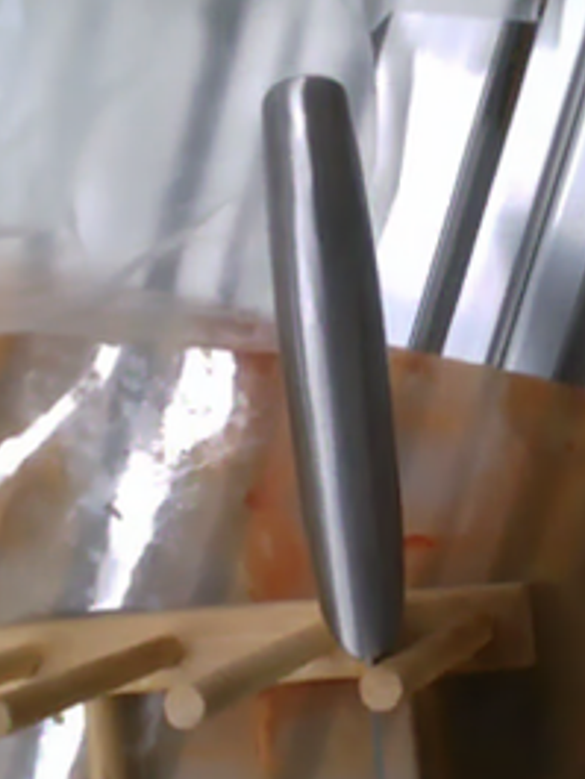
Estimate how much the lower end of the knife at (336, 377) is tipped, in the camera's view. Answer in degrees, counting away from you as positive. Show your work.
Ends: lower (366, 663); upper (305, 76)
Axis, upper to lower (right, down, forward): x=0.10, y=0.99, z=-0.03
Result: -2
